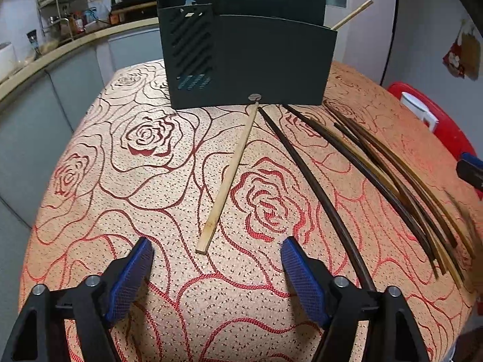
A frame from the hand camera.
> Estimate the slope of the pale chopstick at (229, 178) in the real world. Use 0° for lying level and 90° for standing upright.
0 deg
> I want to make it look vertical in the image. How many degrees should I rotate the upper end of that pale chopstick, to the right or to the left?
Turn it 21 deg to the left
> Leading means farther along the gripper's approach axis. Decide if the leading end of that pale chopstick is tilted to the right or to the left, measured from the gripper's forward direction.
To the right
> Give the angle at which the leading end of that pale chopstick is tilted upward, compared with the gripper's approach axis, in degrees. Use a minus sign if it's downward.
35
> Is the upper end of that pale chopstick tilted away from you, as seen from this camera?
Yep
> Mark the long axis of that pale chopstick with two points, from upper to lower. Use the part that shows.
(257, 101) and (199, 253)
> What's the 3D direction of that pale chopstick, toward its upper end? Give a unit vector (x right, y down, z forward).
[0.23, -0.71, 0.67]
